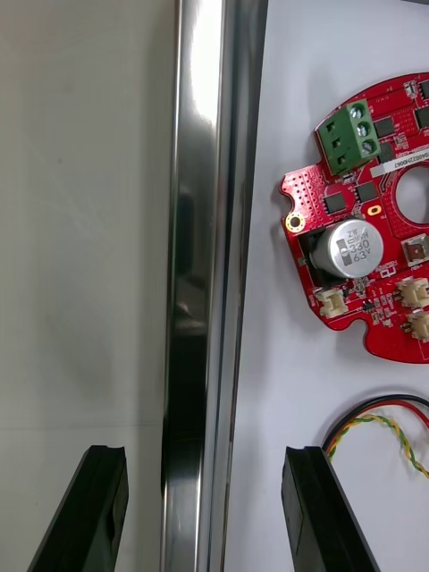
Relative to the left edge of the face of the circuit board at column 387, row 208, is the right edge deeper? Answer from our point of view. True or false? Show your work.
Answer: Normal (right, down, forward): x=0.07, y=0.04, z=-1.00
Result: True
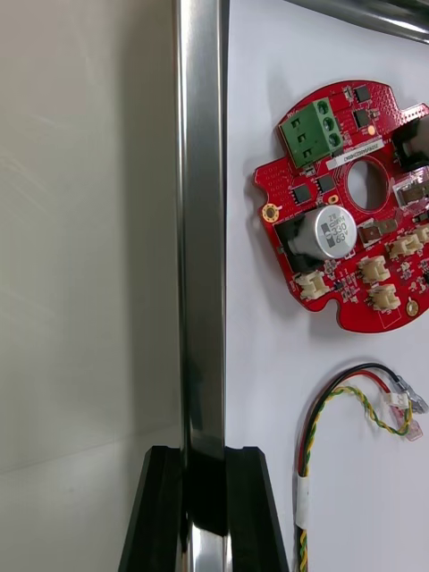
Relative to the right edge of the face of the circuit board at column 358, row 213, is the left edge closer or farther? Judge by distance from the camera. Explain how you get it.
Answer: Normal (right, down, forward): x=0.40, y=0.12, z=-0.91
Result: Closer
